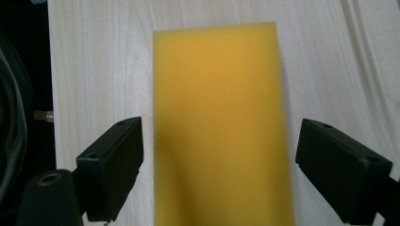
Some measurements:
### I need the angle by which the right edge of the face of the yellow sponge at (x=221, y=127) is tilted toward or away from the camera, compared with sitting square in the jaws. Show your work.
Normal (right, down, forward): [-0.07, -0.12, -0.99]
Line between the fingertips: [1.00, 0.01, 0.01]
Result: Toward by 4 deg.

